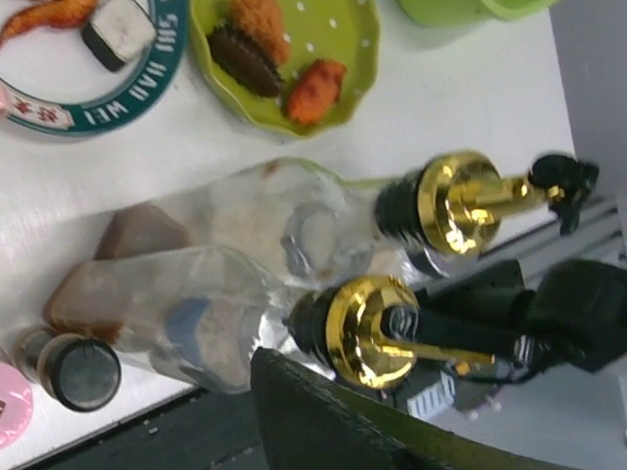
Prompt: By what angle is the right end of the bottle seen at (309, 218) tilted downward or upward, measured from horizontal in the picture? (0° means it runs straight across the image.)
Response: Upward by 1°

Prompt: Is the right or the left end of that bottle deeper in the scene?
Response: The left end

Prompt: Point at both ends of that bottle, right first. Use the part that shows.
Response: (595, 213) and (95, 222)

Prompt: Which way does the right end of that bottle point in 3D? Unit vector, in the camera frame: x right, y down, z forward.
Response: (0.75, 0.03, -0.67)

